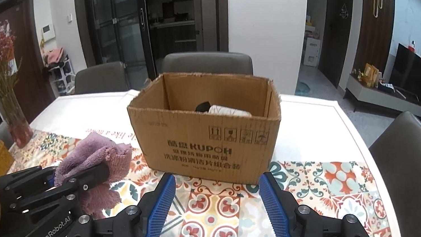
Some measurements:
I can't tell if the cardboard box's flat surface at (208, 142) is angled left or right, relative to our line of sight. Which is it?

left

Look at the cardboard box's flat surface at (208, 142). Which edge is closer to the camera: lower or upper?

upper

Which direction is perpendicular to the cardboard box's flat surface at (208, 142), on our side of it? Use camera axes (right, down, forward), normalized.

[-0.22, 0.58, -0.79]

